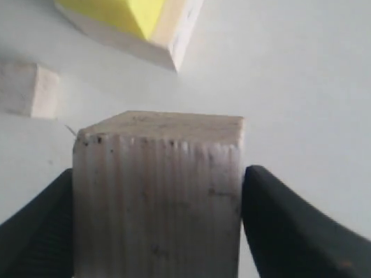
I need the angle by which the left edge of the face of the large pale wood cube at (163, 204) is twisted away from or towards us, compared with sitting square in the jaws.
13° away
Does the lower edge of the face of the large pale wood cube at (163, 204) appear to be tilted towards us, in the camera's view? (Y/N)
N
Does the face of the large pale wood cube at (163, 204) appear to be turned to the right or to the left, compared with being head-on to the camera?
left
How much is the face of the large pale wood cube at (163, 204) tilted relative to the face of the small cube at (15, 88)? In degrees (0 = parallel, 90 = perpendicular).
11°
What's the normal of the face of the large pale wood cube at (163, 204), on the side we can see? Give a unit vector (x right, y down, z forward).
[-0.13, 0.23, -0.97]
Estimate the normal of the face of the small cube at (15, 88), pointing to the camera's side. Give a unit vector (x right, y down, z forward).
[-0.05, 0.05, -1.00]
